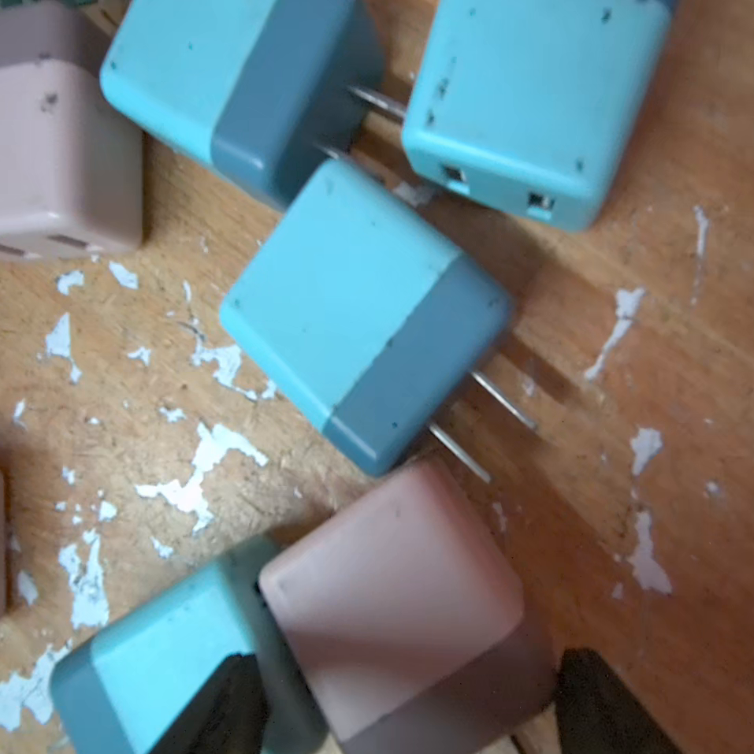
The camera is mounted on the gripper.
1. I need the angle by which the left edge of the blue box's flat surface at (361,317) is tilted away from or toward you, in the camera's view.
away by 16 degrees
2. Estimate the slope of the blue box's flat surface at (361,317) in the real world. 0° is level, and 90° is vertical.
1 degree
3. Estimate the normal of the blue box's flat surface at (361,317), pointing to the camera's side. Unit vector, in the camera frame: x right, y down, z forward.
x=-0.24, y=-0.03, z=-0.97
